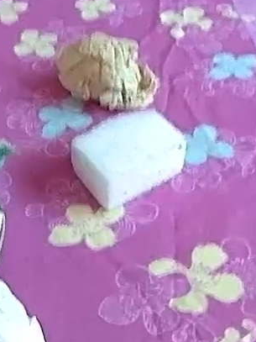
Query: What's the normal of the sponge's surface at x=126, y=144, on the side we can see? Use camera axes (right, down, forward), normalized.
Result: [0.05, -0.63, -0.78]
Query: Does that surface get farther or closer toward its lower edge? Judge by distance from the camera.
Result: Closer
